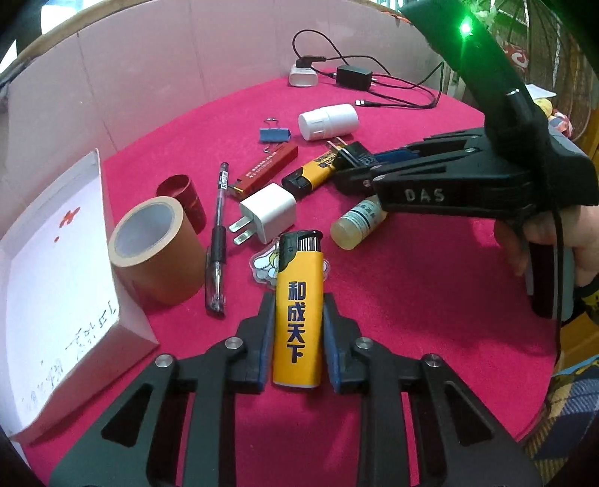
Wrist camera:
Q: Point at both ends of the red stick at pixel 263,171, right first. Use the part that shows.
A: 294,143 and 233,200
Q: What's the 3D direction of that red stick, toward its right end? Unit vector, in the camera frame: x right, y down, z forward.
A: [0.48, -0.72, 0.50]
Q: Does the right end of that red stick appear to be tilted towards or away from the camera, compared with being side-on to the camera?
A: away from the camera
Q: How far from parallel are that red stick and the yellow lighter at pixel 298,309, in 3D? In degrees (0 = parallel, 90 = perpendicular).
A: 29°
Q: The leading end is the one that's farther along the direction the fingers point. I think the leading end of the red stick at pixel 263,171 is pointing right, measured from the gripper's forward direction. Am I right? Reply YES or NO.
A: YES
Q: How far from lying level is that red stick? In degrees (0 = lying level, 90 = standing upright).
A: 0°
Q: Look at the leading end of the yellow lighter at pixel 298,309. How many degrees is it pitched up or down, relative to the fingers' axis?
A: up by 53°
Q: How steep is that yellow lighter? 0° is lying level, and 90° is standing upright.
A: 14°
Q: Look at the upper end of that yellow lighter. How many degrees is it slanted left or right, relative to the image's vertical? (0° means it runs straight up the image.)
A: right by 2°
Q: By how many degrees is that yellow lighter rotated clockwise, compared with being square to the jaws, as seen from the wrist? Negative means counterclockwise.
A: 3
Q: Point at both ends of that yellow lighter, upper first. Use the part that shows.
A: 301,230 and 295,388
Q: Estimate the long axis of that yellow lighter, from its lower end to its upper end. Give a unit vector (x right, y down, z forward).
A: [0.04, -0.92, 0.38]
